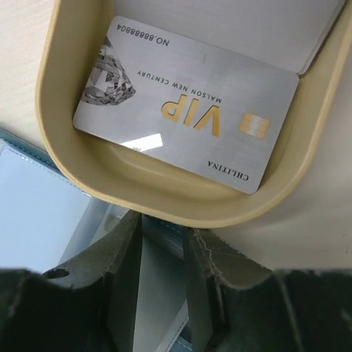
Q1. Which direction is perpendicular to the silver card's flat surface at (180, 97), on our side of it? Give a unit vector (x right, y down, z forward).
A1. x=-0.12, y=0.11, z=-0.99

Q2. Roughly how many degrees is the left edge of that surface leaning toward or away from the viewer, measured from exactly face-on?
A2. 6° away

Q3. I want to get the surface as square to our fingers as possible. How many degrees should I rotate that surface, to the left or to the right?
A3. turn it 12° right

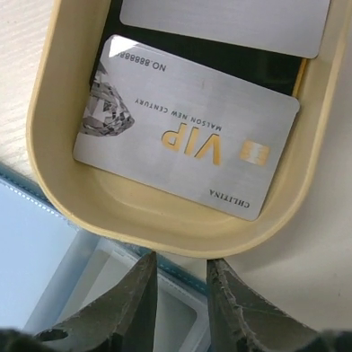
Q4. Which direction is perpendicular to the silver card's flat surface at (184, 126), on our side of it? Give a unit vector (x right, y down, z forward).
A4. x=-0.08, y=-0.06, z=-0.99

